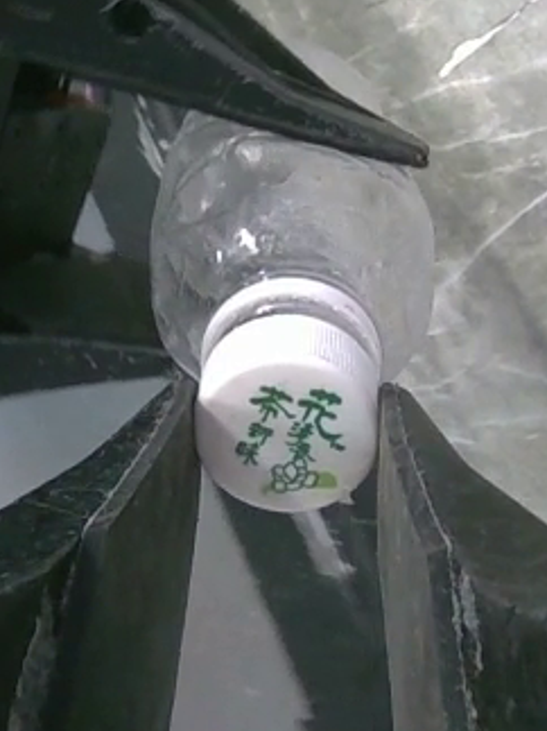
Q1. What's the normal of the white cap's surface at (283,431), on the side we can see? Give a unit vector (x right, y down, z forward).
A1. [-0.05, 0.44, -0.90]

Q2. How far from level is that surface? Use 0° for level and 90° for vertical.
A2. 41°

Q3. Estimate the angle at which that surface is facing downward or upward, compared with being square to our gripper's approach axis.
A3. up by 29°

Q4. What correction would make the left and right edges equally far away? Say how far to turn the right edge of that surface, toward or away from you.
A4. turn it away from me by 2°

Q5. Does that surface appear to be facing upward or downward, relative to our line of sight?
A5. down

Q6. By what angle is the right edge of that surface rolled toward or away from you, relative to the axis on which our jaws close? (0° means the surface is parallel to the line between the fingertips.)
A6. away by 1°

